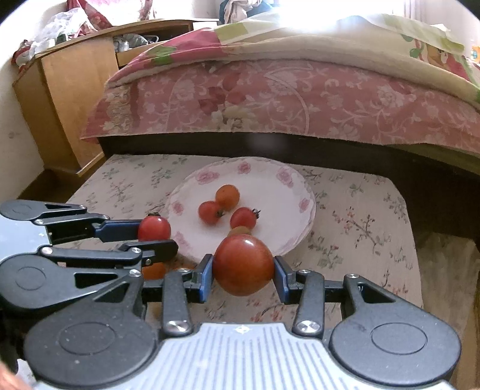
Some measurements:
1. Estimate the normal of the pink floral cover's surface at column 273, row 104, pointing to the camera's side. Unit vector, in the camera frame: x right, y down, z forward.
[-0.34, 0.34, -0.88]
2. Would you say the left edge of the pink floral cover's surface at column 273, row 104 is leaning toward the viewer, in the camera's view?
No
